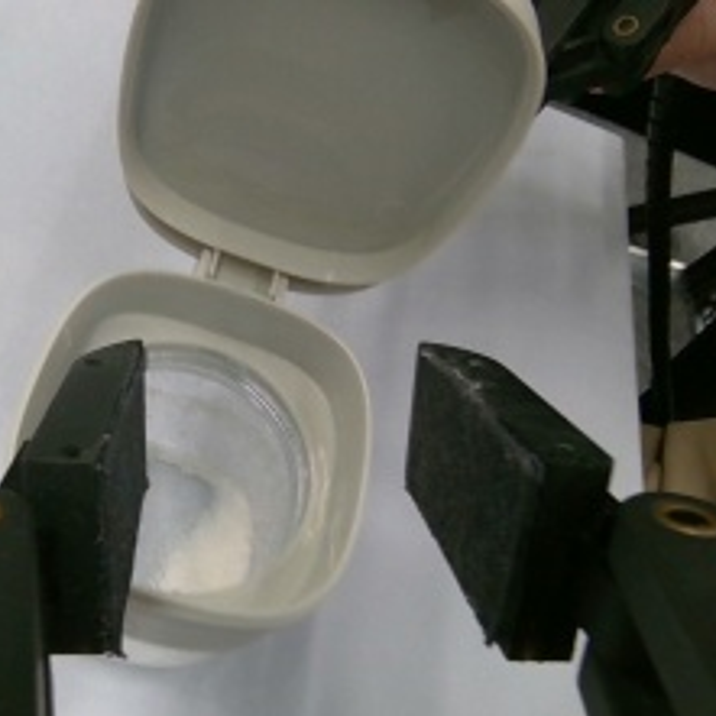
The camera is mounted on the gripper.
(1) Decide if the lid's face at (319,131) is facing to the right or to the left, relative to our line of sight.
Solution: left
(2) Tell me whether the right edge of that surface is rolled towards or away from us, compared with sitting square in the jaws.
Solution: towards
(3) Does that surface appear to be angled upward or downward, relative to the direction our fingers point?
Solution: down
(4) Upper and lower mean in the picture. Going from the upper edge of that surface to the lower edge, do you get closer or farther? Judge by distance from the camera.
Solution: farther
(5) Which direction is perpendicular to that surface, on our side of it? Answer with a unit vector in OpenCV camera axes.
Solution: (-0.15, 0.81, -0.57)
